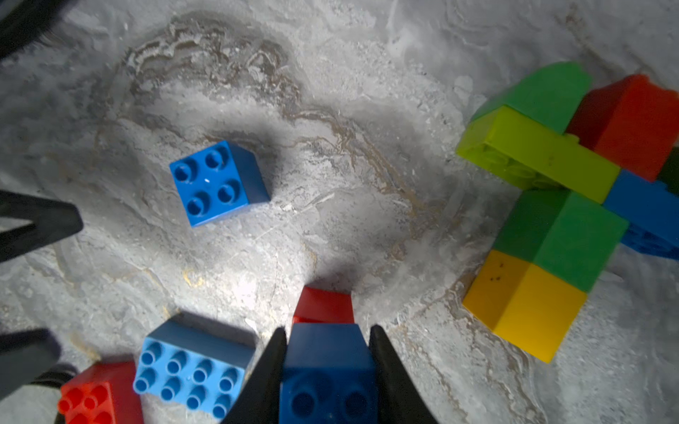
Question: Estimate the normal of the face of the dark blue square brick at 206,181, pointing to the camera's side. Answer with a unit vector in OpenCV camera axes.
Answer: (0.02, 0.04, -1.00)

